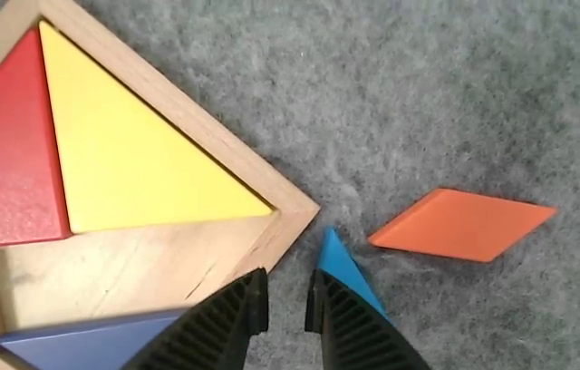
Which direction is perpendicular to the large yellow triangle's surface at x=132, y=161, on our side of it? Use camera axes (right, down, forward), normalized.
x=0.10, y=0.03, z=-0.99

